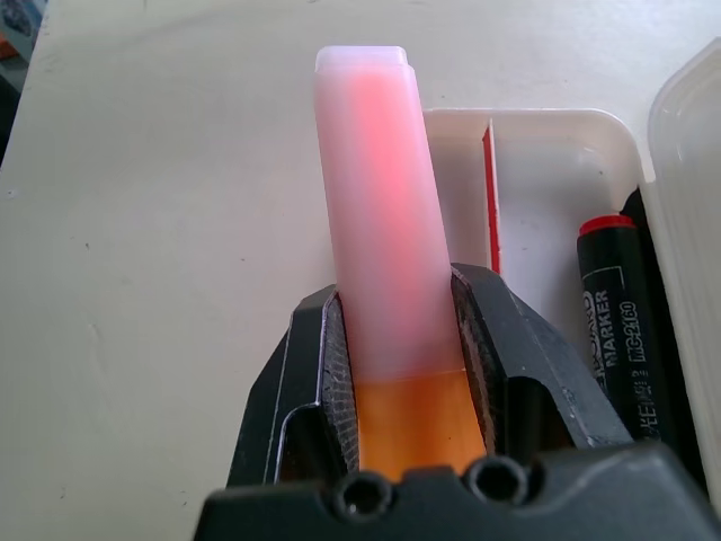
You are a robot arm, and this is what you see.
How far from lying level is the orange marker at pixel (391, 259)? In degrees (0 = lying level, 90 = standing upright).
14 degrees.
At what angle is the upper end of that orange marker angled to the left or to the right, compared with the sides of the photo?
9 degrees to the left.
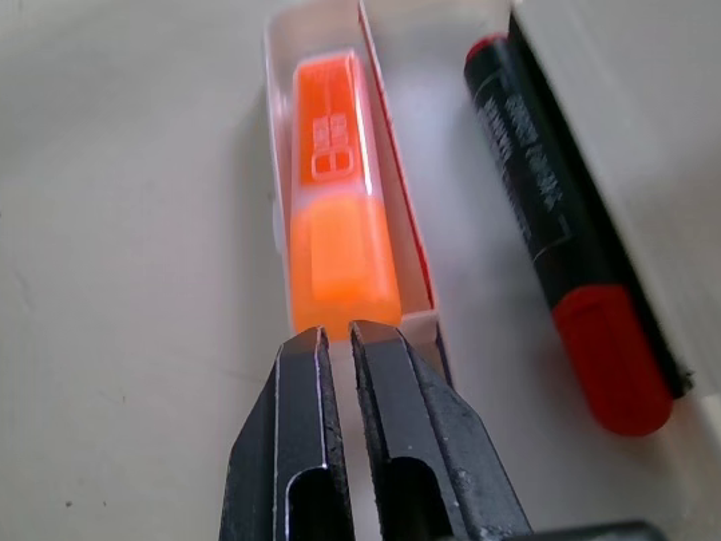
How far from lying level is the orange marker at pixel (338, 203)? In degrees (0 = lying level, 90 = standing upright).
3 degrees.
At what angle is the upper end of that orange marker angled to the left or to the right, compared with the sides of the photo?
4 degrees to the left.
